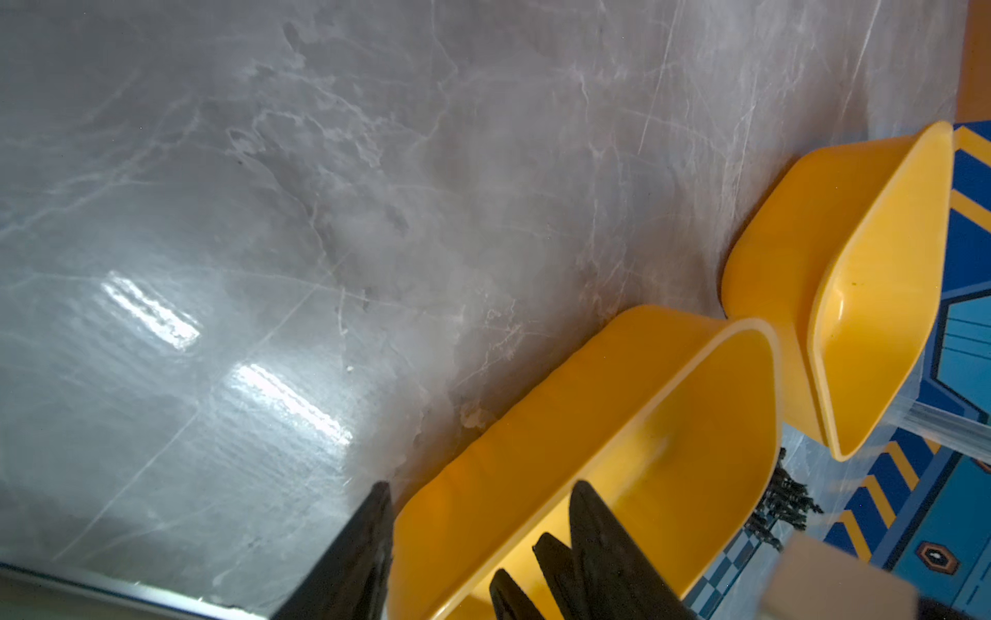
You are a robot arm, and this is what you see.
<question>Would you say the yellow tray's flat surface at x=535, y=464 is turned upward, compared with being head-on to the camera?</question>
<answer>Yes</answer>
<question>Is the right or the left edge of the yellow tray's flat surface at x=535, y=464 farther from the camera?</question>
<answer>The left edge</answer>
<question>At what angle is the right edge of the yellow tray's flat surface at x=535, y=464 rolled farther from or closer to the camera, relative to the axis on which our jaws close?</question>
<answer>Closer to the camera by 30°</answer>
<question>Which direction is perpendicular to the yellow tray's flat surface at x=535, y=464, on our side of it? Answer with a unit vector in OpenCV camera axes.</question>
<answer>[-0.50, -0.80, -0.34]</answer>
